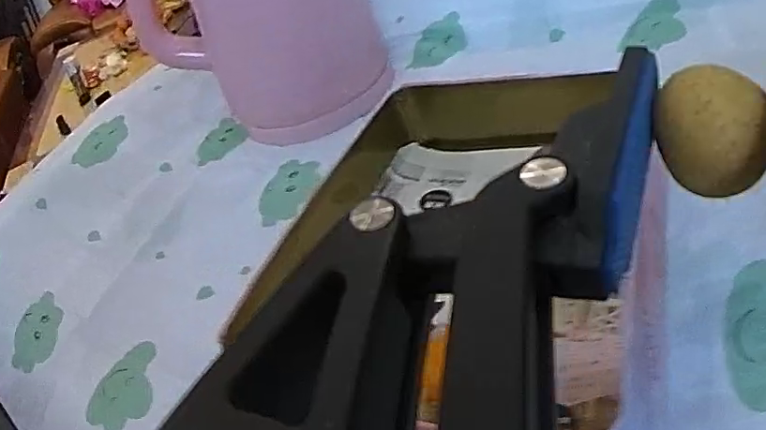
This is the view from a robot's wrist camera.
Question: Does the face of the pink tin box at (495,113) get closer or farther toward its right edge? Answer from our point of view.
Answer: Closer

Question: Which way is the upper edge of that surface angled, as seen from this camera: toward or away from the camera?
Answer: Toward

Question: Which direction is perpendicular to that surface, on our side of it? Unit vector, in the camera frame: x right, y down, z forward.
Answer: (-0.41, 0.71, -0.57)

